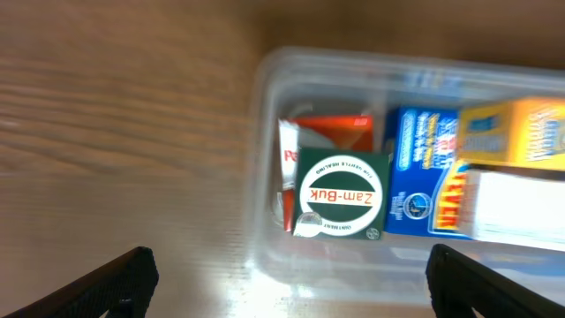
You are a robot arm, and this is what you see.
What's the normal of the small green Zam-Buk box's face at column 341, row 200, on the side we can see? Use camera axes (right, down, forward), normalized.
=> x=-0.04, y=0.08, z=-1.00
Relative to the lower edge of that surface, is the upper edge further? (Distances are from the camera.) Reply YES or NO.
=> NO
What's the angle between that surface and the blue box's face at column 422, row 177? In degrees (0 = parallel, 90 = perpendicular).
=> 4°
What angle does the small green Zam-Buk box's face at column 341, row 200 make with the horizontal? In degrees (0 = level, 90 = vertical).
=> 4°
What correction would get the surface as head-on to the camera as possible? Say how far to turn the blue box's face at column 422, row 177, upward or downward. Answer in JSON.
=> {"turn": "up", "degrees": 6}
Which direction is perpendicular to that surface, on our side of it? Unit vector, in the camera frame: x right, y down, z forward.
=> x=0.00, y=0.03, z=-1.00
